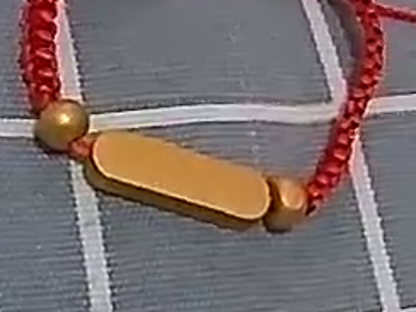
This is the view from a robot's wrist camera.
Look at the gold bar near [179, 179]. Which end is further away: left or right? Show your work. Ends: right [271, 207]; left [87, 152]
Axis, left to right (right, down, forward): x=0.92, y=0.28, z=0.27
Result: The right end.
